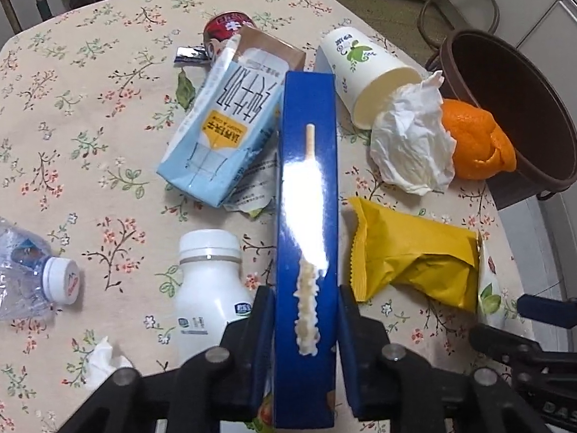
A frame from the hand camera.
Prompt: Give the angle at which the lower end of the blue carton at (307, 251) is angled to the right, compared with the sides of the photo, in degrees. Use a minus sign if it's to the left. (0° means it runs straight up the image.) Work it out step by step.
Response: Ends: lower (303, 429); upper (310, 72)
Result: -1

